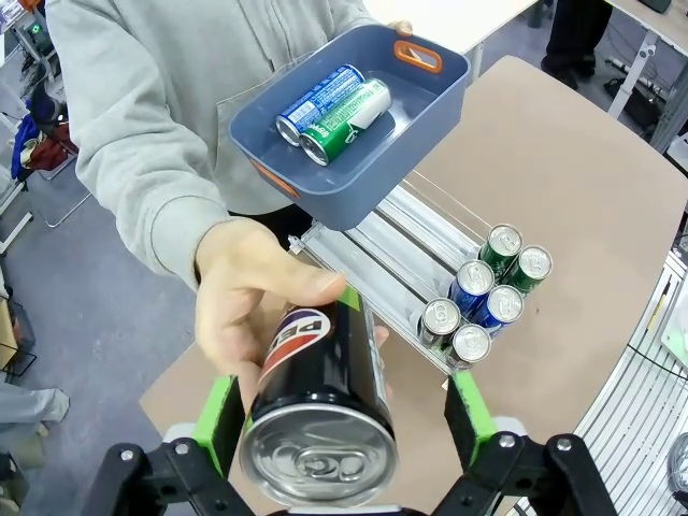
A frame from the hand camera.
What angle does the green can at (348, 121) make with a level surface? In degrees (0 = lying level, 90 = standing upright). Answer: 2°
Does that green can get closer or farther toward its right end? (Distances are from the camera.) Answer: Farther
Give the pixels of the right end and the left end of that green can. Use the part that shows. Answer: (387, 86) and (310, 156)
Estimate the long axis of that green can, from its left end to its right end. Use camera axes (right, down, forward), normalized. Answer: x=0.66, y=-0.73, z=0.19
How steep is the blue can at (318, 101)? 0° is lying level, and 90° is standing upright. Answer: 0°
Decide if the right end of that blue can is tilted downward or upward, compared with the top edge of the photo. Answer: Upward
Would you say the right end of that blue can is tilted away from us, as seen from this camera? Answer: Yes
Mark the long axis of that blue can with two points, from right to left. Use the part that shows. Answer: (358, 70) and (280, 132)
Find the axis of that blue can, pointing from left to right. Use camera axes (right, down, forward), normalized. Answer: x=0.67, y=-0.71, z=0.21
